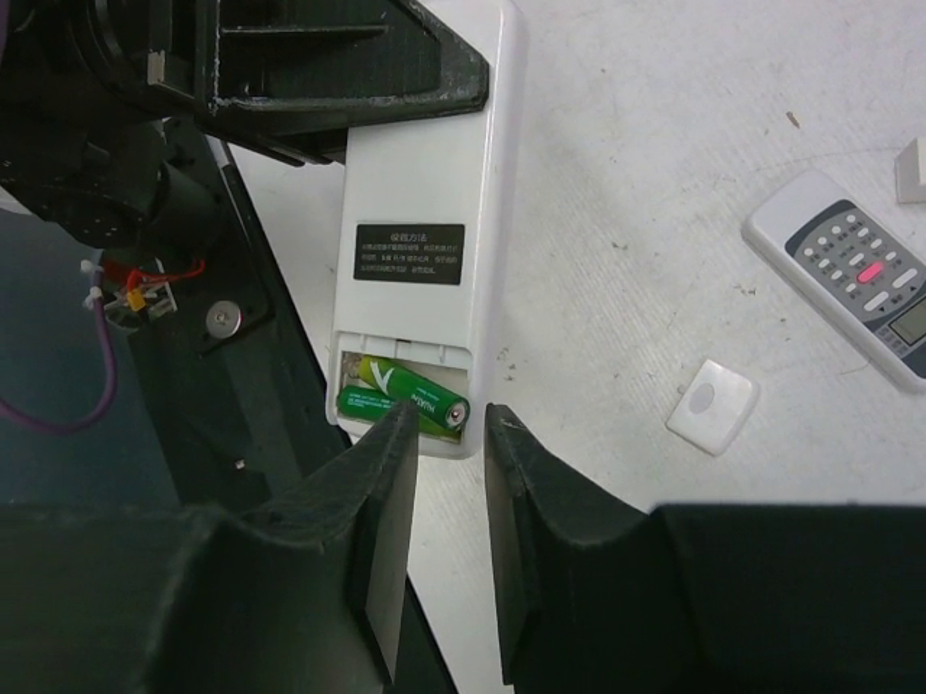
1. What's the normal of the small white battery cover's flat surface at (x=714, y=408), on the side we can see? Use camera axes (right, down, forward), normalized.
[-0.28, -0.23, -0.93]
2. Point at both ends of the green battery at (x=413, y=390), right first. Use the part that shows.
(x=466, y=417) and (x=360, y=362)
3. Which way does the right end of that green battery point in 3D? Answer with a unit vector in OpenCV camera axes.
[0.82, 0.37, -0.44]
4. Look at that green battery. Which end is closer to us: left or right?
Right.
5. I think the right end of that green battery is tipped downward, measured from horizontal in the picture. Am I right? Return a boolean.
True
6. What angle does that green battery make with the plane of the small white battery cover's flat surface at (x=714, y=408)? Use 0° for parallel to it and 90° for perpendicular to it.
6°.
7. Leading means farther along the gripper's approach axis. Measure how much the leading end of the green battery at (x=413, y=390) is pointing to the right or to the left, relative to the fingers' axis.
Left by 55°.
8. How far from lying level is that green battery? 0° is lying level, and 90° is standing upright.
9°.
